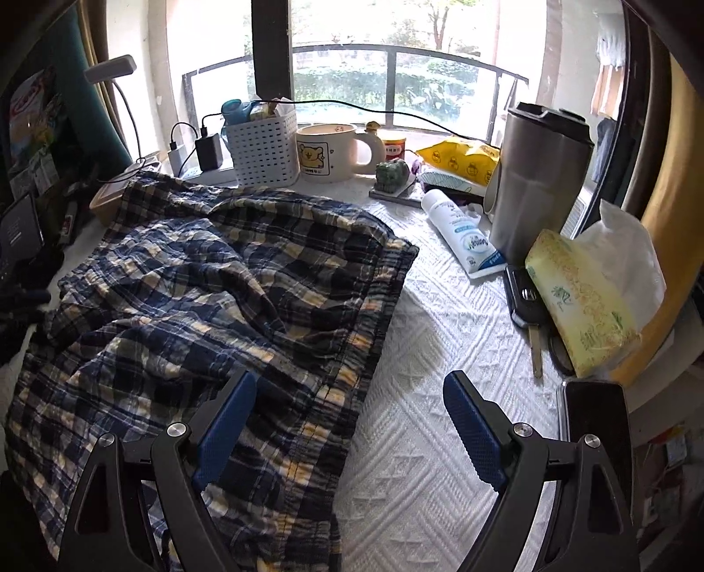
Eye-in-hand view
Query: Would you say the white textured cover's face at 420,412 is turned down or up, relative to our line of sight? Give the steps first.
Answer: Normal (right, down, forward): [-0.03, -0.71, -0.70]
Result: Up.
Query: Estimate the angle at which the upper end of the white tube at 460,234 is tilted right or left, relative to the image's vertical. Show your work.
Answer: Ends: upper 425,193; lower 493,277
Result: 39 degrees left.
